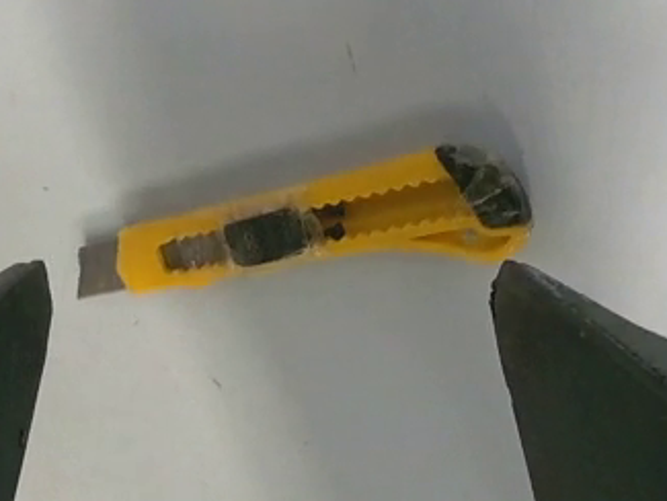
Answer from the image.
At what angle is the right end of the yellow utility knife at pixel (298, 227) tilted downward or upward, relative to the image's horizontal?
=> Up by 11°.
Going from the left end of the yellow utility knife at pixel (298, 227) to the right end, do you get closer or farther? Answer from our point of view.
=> Closer.
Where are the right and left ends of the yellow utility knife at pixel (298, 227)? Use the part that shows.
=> (524, 181) and (74, 272)
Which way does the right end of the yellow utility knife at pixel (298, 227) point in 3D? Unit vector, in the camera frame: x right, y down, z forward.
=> [0.92, -0.17, -0.36]
